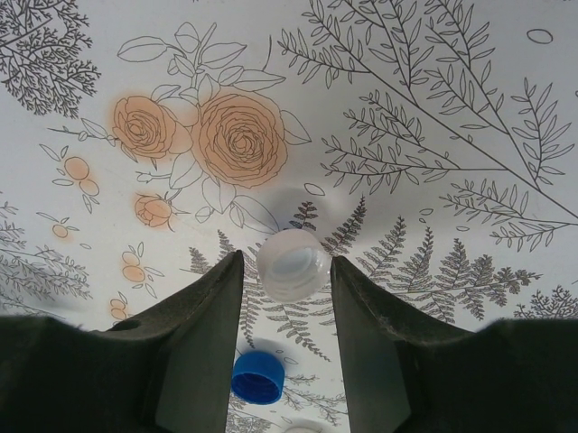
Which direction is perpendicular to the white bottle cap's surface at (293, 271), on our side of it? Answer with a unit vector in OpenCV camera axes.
(0.18, 0.39, -0.90)
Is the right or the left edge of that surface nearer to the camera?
Left.
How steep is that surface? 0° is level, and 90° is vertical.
21°.
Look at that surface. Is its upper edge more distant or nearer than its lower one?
Nearer.
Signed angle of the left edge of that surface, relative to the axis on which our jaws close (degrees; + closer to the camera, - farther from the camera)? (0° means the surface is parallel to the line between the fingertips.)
11
